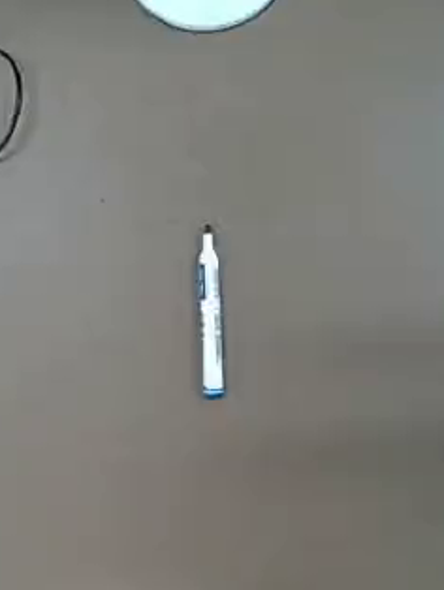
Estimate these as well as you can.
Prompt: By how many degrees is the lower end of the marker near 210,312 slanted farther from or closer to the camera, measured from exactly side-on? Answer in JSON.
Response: {"direction": "none", "degrees": 0}

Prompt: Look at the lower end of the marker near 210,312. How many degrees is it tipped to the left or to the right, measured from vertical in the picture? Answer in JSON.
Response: {"direction": "right", "degrees": 3}

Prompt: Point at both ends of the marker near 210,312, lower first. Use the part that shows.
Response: 214,397 and 206,226

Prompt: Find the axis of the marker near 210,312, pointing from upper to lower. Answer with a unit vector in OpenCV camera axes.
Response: x=0.05, y=1.00, z=-0.01

